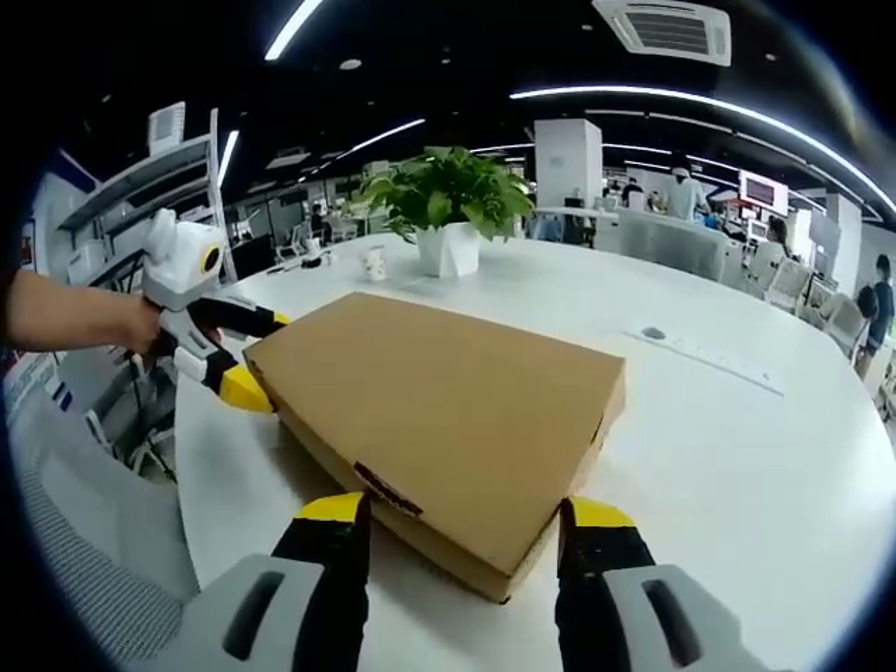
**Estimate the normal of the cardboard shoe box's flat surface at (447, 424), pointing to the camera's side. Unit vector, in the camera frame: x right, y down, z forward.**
(-0.12, -0.88, -0.47)

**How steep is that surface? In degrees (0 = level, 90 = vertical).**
2 degrees

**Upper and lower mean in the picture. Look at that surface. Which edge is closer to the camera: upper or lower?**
the lower edge

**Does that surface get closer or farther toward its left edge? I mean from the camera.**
farther

